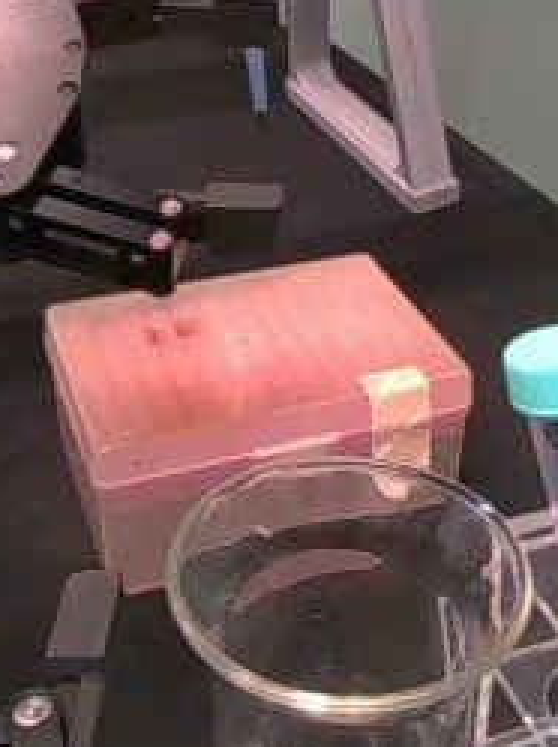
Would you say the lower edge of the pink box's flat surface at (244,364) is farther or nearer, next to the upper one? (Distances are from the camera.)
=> Nearer.
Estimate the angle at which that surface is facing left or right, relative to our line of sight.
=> 1° left.
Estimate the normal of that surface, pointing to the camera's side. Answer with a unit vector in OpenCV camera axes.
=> [0.00, -0.80, -0.60]
